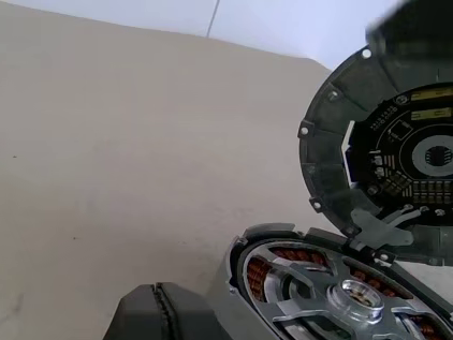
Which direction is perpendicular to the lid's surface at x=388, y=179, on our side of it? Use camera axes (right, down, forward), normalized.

[-0.42, 0.28, -0.86]

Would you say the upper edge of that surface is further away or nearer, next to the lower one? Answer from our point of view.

nearer

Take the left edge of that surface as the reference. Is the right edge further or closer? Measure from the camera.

closer

